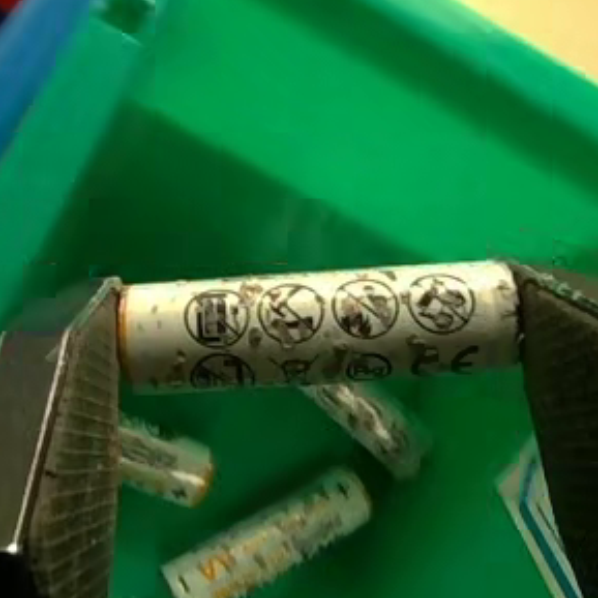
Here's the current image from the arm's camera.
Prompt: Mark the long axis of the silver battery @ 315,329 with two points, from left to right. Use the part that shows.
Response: 122,346 and 518,310

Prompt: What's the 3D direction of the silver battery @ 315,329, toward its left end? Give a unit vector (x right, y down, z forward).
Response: x=-0.99, y=0.10, z=-0.05

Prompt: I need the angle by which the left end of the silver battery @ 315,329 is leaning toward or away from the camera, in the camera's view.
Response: 4 degrees toward

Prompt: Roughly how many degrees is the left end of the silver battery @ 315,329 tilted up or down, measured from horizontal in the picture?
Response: 5 degrees down

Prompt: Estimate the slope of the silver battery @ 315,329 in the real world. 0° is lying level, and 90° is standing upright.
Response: 23 degrees

